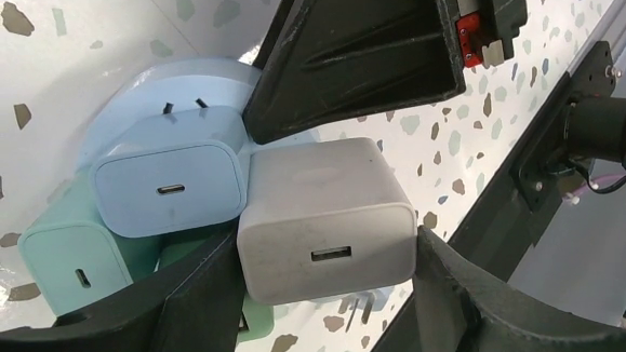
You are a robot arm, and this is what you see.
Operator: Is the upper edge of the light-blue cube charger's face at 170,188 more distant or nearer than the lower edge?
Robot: nearer
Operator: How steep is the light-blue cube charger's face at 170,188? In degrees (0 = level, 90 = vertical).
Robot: 27 deg
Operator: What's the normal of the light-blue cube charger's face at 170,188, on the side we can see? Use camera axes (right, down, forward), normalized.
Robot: [0.09, 0.35, -0.93]
